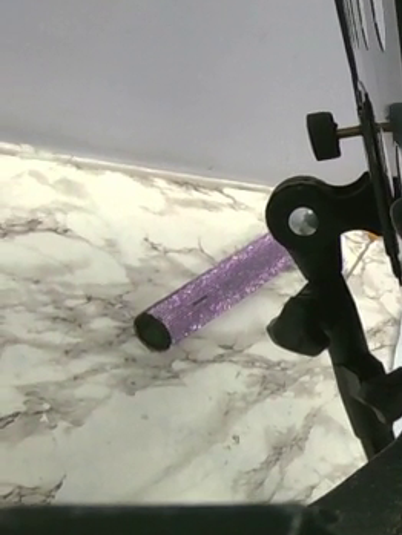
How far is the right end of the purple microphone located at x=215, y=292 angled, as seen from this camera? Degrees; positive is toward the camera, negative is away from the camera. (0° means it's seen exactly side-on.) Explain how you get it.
Ends: right x=284, y=248; left x=140, y=340
Axis, left to right (right, down, forward): (0.61, -0.39, 0.69)
Result: -45
